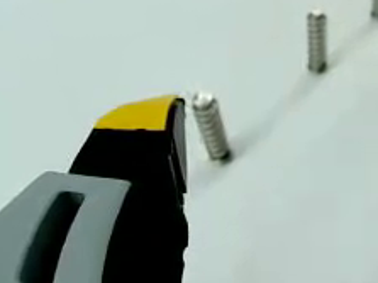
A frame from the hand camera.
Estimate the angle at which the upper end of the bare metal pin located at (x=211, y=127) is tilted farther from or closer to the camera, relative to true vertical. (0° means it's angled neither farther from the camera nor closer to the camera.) 0 deg
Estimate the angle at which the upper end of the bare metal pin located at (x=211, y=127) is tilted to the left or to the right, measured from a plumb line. to the right by 1 deg
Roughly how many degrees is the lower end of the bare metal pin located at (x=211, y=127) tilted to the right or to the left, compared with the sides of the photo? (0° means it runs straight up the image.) to the right by 17 deg
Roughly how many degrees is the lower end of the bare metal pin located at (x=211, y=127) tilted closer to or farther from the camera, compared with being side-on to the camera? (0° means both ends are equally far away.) farther from the camera by 49 deg
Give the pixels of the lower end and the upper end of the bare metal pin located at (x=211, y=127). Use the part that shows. (x=222, y=160) and (x=201, y=92)
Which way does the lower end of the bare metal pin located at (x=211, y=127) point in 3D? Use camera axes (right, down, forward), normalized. x=0.21, y=0.61, z=0.76
